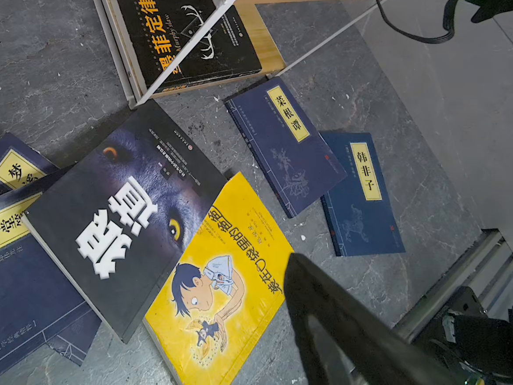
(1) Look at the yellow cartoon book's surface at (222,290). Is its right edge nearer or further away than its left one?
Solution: Further away.
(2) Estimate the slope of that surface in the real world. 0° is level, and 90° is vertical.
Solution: 1°.
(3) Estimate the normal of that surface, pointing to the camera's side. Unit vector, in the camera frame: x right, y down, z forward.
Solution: (0.67, -0.20, -0.72)
